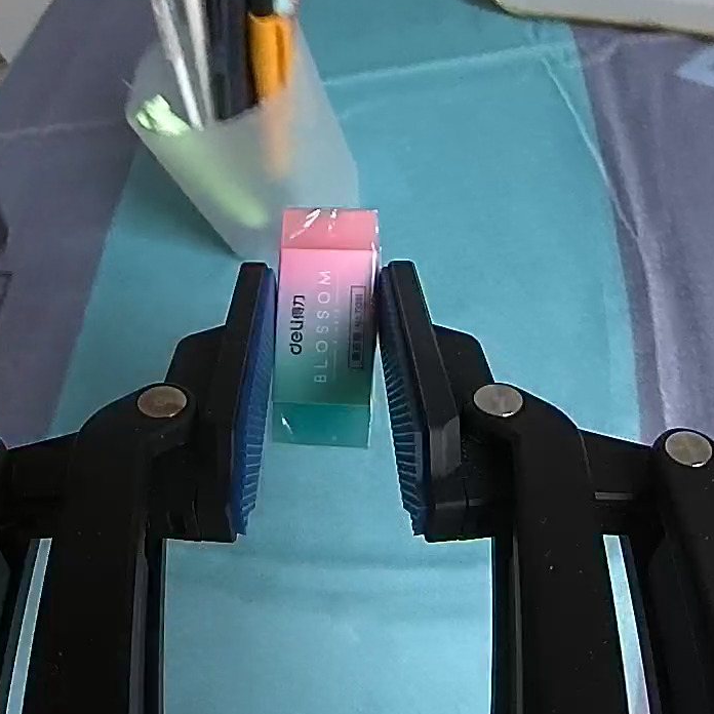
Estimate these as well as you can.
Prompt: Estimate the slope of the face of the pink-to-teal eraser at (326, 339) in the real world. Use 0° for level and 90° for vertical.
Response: 31 degrees

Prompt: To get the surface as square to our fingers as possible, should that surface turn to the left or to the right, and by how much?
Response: turn it right by 1 degree

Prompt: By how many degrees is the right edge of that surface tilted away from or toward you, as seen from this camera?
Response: 0 degrees

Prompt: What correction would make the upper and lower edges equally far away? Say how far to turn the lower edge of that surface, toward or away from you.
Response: turn it toward me by 4 degrees

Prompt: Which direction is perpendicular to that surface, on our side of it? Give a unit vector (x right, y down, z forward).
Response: [0.04, 0.10, -0.99]

